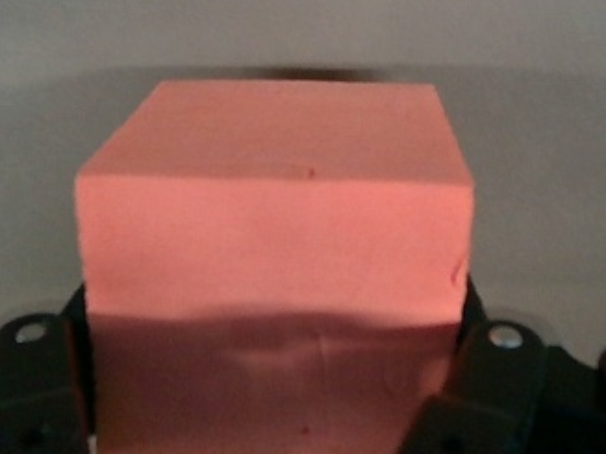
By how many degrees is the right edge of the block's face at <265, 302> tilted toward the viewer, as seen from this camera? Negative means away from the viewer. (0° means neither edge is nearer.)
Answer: 5
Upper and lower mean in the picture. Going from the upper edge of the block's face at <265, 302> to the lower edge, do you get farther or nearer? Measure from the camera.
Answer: Farther.
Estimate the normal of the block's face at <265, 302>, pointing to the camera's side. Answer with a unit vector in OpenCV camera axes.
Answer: x=-0.03, y=0.46, z=-0.89
